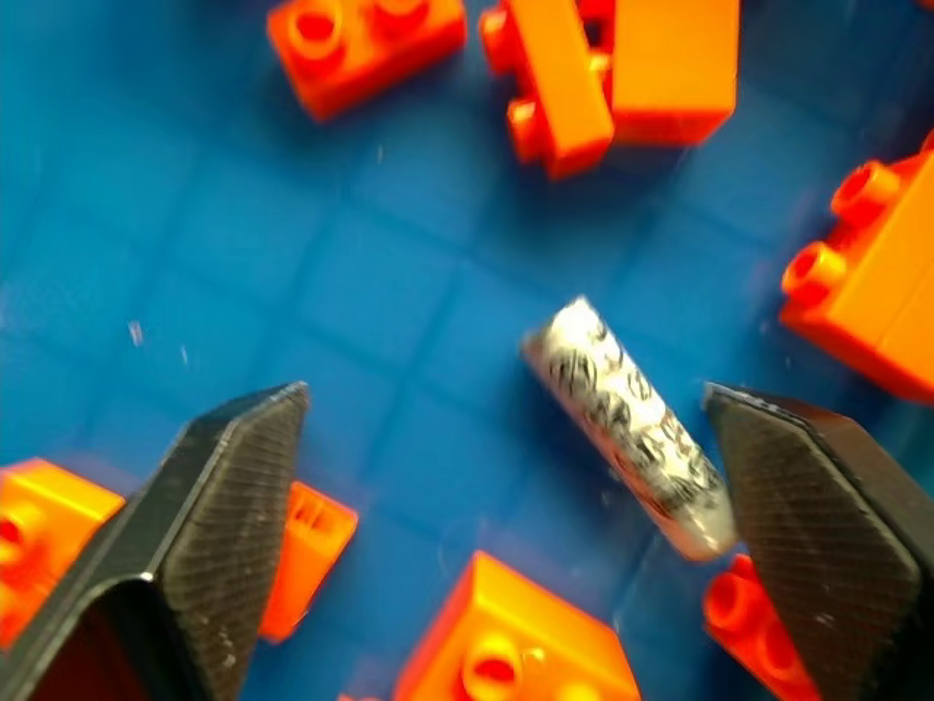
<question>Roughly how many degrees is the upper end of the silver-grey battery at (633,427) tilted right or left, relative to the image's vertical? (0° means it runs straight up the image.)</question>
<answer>left by 36°</answer>
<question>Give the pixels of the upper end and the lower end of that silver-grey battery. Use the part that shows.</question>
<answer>(552,315) and (724,553)</answer>
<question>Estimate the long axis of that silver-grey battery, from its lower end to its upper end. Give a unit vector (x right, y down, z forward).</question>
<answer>(-0.59, -0.81, 0.00)</answer>
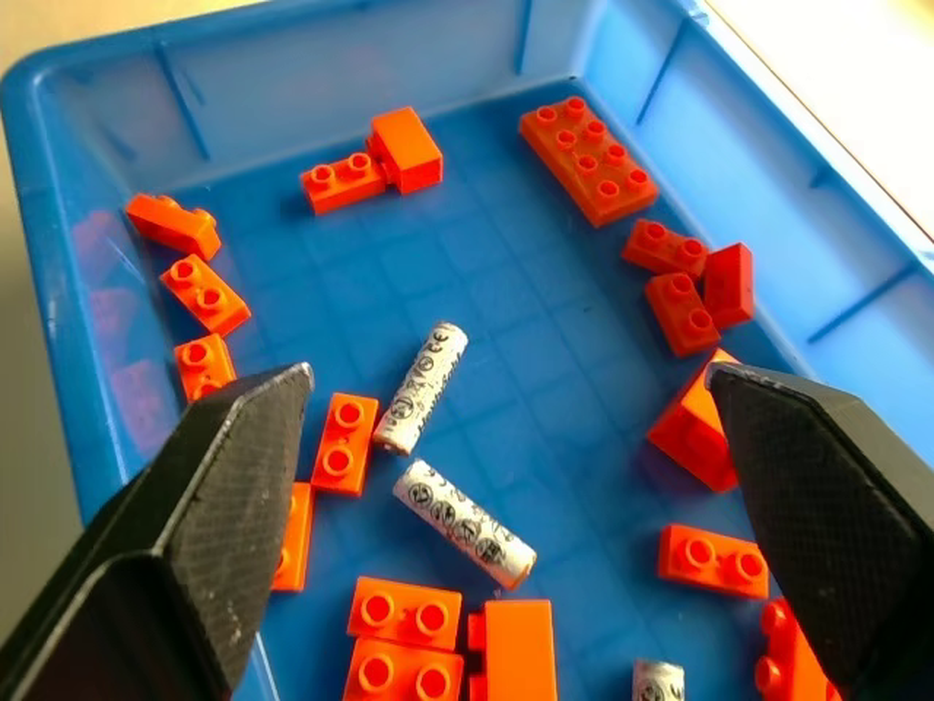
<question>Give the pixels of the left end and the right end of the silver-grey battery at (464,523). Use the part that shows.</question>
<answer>(404,473) and (527,575)</answer>
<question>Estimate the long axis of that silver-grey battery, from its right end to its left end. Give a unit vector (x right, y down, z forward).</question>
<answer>(-0.78, -0.59, 0.20)</answer>
